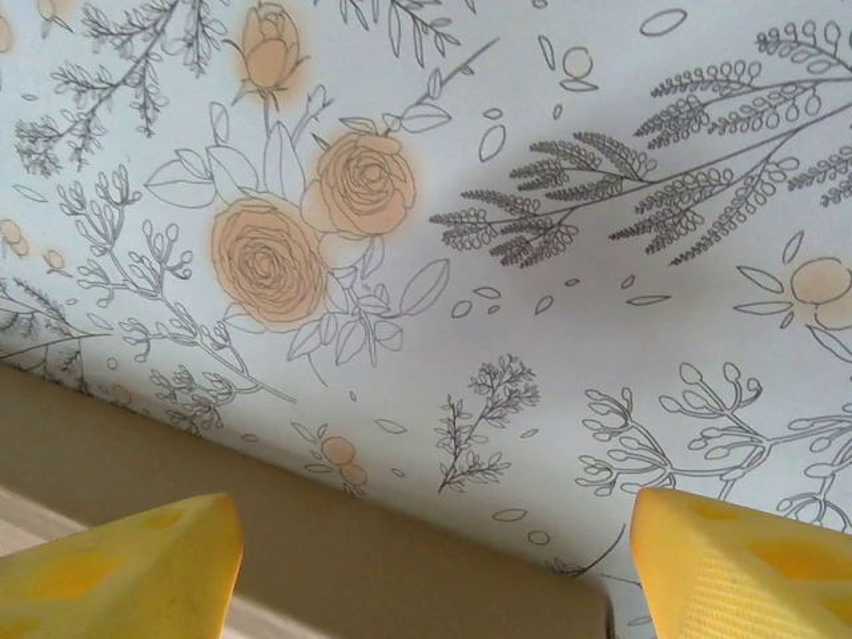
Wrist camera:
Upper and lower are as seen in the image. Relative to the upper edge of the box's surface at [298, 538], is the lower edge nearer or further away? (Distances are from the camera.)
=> nearer
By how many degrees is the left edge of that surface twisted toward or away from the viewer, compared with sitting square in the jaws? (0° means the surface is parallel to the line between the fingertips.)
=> 10° toward
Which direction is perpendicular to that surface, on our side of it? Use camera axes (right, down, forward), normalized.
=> (0.16, -0.92, -0.34)
